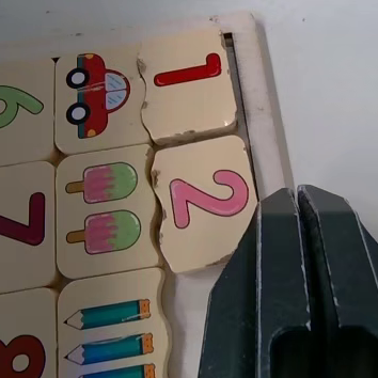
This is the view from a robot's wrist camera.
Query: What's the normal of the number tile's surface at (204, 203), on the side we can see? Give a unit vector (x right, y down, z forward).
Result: [-0.18, -0.27, -0.95]
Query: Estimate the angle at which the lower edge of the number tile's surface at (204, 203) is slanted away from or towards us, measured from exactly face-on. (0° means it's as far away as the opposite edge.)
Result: Towards by 14 degrees
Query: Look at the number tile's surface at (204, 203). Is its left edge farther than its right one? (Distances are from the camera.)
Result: Yes
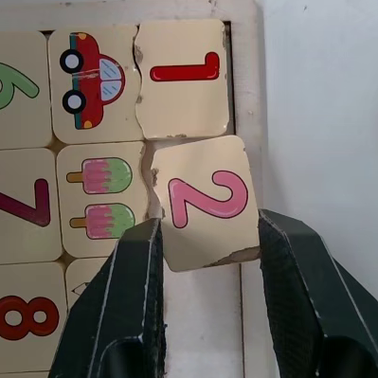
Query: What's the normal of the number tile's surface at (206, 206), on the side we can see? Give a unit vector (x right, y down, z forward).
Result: [-0.10, -0.31, -0.95]
